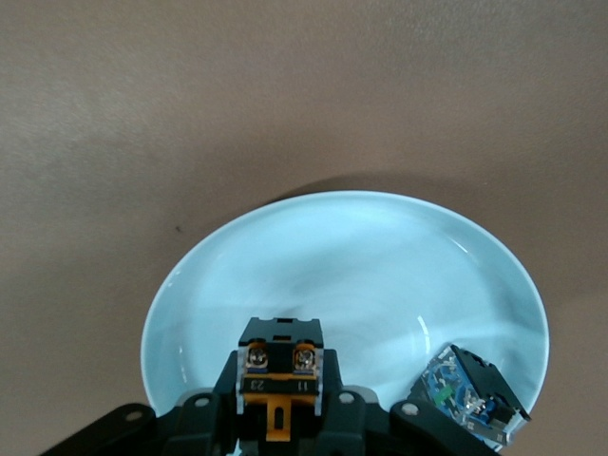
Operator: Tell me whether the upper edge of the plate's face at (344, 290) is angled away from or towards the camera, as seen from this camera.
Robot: Towards.
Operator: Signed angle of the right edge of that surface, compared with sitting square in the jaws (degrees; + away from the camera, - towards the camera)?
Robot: -1
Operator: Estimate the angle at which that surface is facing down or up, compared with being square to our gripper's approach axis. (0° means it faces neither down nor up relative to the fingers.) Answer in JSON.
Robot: {"direction": "down", "degrees": 18}
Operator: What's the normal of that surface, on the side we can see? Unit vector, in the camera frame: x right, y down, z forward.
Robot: (-0.02, 0.39, -0.92)
